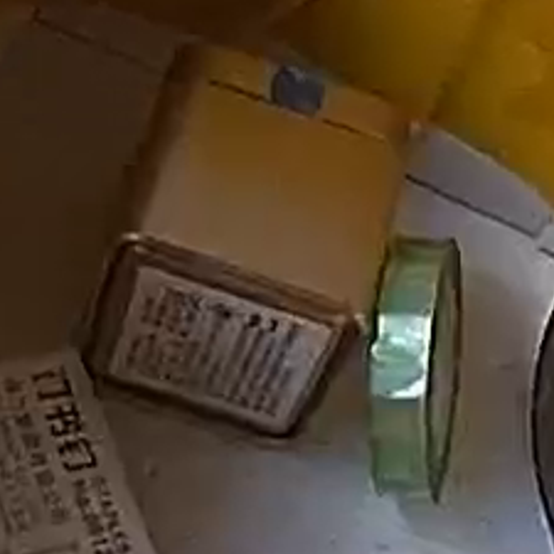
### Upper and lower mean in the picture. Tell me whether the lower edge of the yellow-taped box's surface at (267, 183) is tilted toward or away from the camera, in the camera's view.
Toward.

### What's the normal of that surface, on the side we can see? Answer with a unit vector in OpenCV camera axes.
(0.26, -0.55, -0.79)

